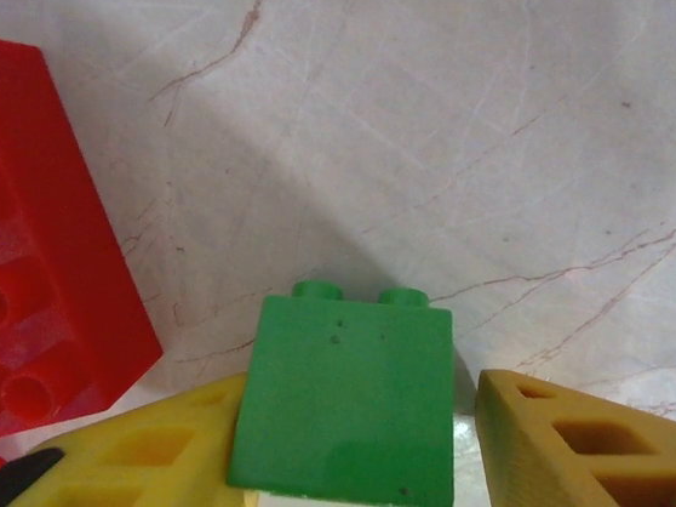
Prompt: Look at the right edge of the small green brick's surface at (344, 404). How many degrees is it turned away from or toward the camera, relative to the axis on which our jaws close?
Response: 0 degrees

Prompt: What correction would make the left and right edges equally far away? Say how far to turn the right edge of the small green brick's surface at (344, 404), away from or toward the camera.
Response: turn it 3 degrees away from the camera

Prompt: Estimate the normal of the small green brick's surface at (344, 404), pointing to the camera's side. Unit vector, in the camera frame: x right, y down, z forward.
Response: [-0.07, -0.34, -0.94]

